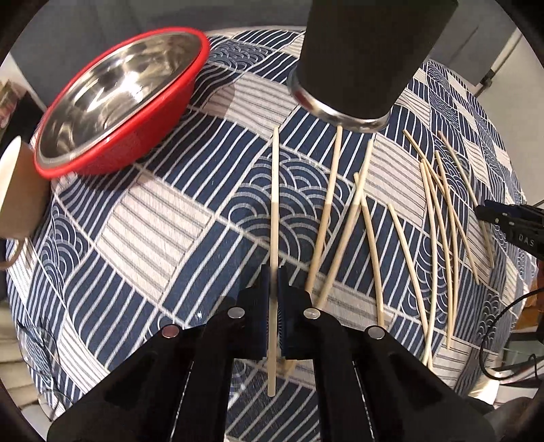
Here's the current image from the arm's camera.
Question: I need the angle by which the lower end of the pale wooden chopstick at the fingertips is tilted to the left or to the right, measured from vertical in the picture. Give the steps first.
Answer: Ends: lower (x=271, y=396); upper (x=275, y=126)
Result: left by 1 degree

